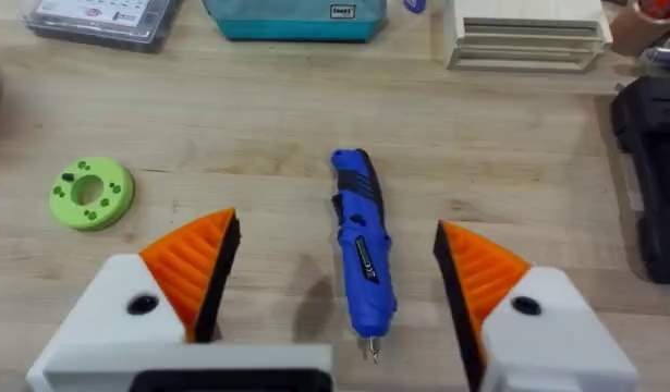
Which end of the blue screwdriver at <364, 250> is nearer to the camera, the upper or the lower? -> The lower end.
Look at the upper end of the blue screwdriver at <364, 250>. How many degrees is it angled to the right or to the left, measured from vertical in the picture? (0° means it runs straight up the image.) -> To the left by 7 deg.
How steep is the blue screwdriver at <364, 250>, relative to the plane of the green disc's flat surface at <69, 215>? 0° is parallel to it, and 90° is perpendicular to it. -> 3 deg.
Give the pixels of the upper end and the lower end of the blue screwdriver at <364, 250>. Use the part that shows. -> <351, 148> and <379, 362>
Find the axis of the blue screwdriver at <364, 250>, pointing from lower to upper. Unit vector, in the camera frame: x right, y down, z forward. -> x=-0.10, y=-0.91, z=0.39
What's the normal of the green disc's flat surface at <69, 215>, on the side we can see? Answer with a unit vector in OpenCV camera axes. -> x=0.00, y=-0.34, z=-0.94
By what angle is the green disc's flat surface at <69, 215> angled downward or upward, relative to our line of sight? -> Upward by 21 deg.
